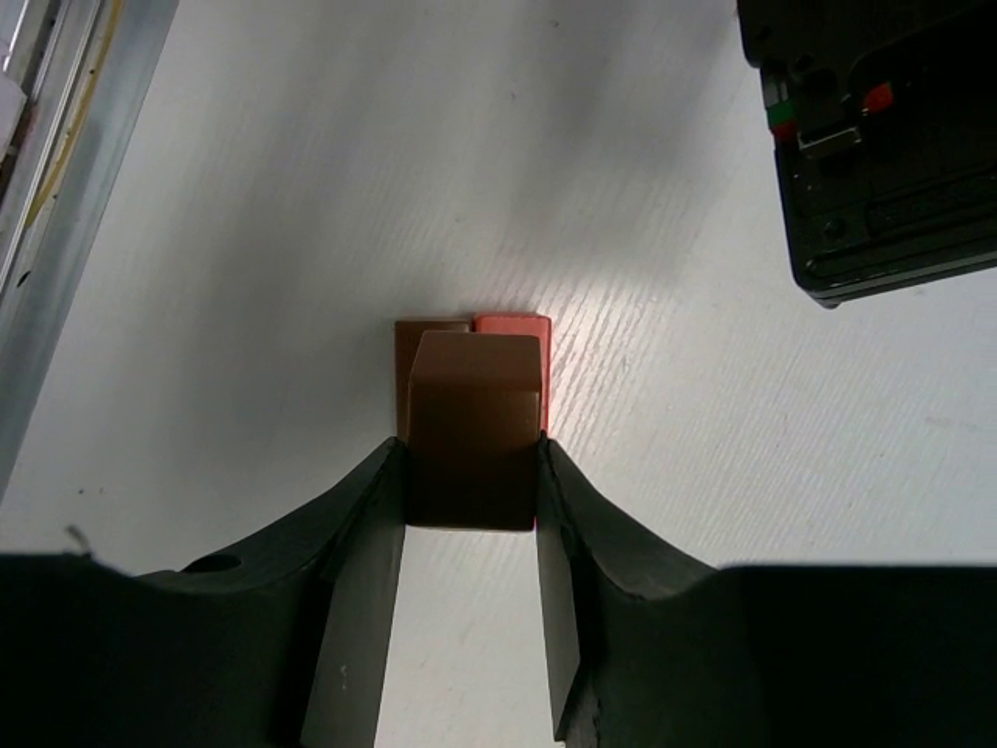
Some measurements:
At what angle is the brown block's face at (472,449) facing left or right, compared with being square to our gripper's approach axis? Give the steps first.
Normal (right, down, forward): (0.01, 0.21, -0.98)
Fingers: (0.01, -0.77, 0.64)
Result: 1 degree right
